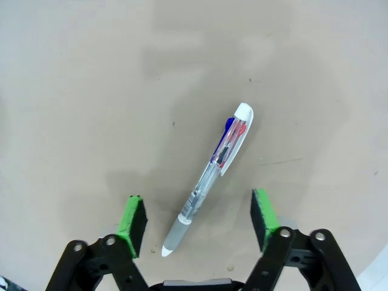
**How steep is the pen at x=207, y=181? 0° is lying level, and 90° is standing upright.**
2 degrees.

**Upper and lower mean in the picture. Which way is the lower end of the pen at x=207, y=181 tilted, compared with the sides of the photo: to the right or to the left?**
Left.

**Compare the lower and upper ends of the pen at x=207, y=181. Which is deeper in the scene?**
Lower.

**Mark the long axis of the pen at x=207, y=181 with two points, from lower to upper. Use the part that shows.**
x=162, y=256 and x=249, y=105

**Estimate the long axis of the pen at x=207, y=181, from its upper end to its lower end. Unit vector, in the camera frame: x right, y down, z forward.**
(-0.42, 0.84, 0.35)

